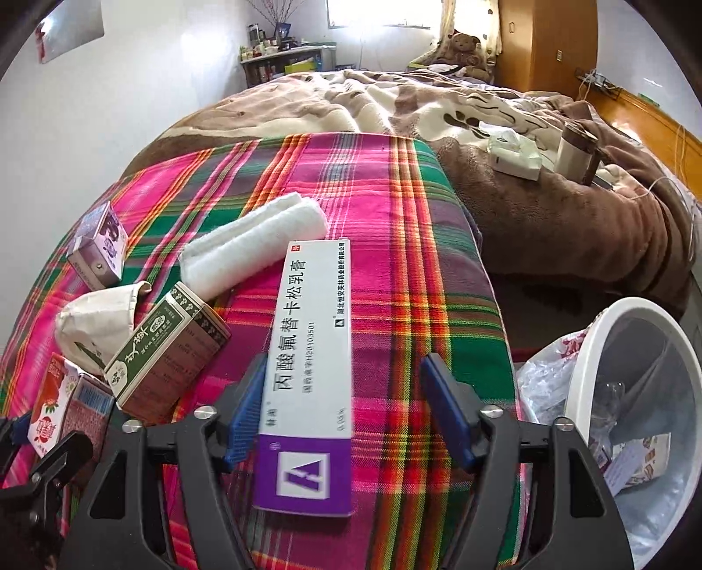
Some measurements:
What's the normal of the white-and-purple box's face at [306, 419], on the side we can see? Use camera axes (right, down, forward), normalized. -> (-0.05, -0.68, -0.73)
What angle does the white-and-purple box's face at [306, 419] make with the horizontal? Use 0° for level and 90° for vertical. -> 4°.
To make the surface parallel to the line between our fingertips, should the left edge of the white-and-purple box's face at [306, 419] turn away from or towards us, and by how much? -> Turn it 4° towards us.
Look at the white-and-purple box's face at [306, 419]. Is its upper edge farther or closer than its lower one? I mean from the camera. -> Farther.
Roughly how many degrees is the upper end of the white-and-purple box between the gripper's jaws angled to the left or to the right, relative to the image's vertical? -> 3° to the right.
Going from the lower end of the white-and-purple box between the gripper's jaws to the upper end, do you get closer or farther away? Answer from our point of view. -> Farther away.
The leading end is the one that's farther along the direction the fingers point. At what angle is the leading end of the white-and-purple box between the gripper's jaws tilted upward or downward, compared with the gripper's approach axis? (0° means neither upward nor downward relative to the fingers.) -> 34° upward.
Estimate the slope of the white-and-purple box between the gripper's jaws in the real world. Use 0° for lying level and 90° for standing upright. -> 3°.
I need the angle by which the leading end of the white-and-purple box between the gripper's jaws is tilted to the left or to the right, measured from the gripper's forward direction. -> 1° to the left.
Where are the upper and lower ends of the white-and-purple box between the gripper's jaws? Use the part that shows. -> [317, 236] and [304, 515]
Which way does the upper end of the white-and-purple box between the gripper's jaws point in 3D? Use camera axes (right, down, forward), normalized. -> (-0.04, -0.74, 0.67)
